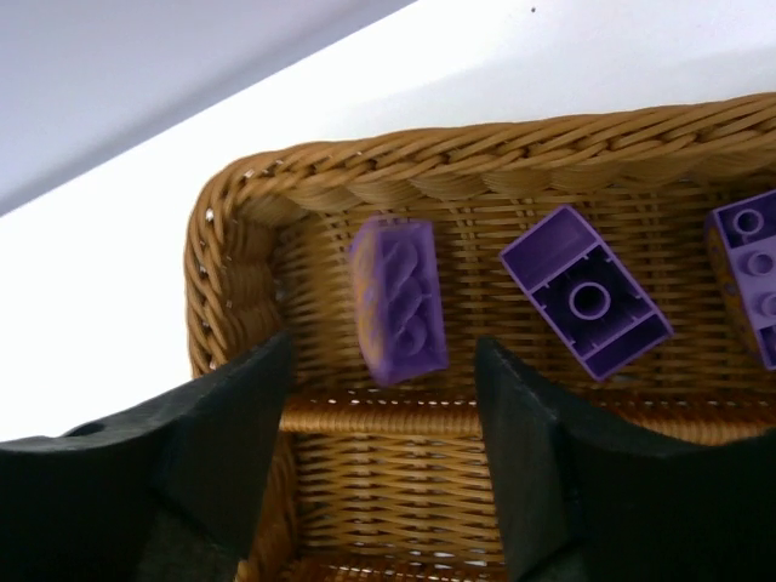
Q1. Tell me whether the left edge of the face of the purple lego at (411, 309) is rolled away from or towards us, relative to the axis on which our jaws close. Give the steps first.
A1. Normal (right, down, forward): x=0.15, y=-0.16, z=-0.98
Line between the fingertips: x=1.00, y=0.00, z=-0.03
Result: towards us

